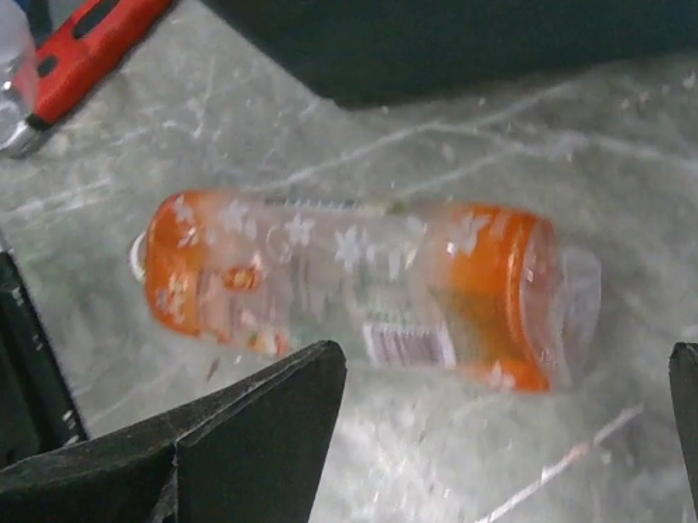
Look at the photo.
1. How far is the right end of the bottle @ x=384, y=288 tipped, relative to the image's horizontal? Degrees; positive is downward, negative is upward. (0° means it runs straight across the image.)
7
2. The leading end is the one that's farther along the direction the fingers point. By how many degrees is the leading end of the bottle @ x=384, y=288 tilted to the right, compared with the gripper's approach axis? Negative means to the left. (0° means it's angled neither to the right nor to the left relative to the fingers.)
-74
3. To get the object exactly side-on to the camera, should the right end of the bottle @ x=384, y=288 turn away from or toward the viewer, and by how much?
Turn it 34° away from the viewer
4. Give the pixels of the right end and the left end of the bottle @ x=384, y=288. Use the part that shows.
x=598, y=316 and x=134, y=255
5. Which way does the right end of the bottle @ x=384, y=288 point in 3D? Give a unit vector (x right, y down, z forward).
x=0.83, y=0.10, z=-0.55
